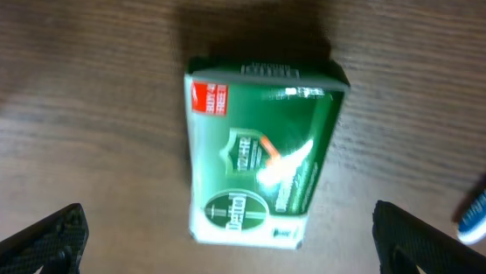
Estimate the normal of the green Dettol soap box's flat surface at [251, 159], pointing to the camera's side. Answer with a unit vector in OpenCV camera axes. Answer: x=-0.02, y=0.56, z=-0.83
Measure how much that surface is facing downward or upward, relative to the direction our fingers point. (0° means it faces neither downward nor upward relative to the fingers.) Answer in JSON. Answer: {"direction": "down", "degrees": 5}
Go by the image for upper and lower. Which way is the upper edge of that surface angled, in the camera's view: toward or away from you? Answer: Toward.
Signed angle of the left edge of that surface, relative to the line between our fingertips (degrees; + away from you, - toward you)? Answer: 4
